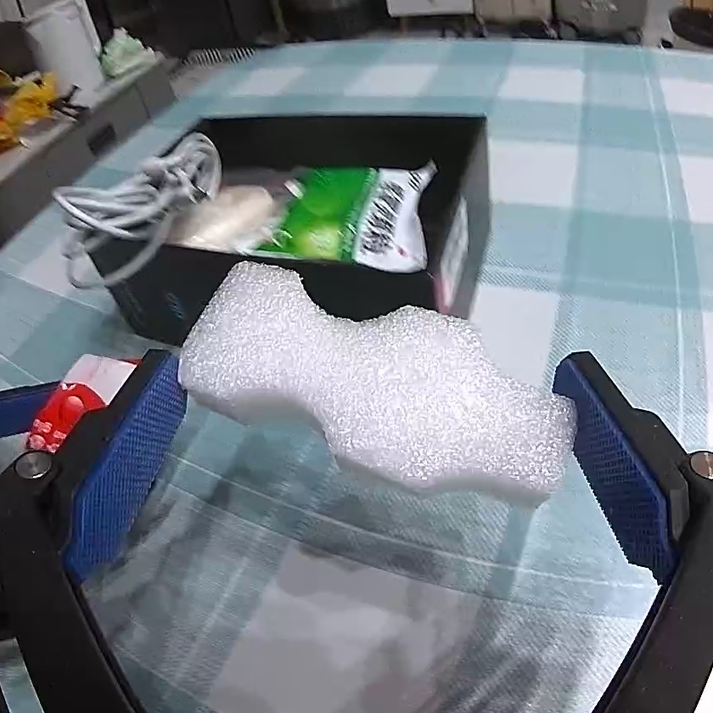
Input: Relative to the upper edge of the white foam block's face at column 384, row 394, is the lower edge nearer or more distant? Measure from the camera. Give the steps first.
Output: Normal (right, down, forward): x=-0.09, y=-0.36, z=-0.93
Result: Nearer
